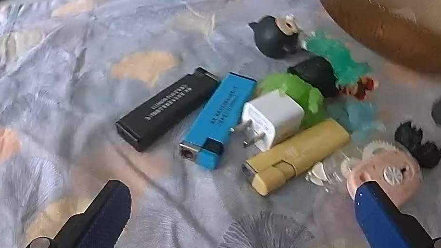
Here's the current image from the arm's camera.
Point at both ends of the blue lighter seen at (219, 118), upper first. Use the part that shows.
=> (244, 73) and (193, 163)
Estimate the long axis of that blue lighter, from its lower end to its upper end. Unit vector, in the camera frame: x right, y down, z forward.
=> x=0.36, y=-0.65, z=0.66
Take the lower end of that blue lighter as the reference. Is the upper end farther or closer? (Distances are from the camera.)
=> Farther
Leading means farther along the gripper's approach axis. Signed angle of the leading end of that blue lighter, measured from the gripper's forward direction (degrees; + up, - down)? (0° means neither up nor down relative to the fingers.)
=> 24
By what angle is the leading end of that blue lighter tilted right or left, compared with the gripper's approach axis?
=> Right by 21°
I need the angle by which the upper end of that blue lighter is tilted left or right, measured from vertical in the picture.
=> Right by 30°
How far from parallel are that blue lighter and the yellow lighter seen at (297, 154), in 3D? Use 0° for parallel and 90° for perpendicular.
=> 34°
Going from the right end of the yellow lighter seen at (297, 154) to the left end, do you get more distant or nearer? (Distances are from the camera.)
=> Nearer
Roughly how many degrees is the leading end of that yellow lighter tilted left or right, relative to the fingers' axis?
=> Right by 55°
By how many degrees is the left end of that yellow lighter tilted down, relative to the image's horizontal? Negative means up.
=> 33
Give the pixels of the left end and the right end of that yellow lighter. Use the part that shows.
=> (250, 184) and (343, 123)
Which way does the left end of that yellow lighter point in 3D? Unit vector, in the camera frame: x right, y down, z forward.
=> x=-0.82, y=0.38, z=-0.42
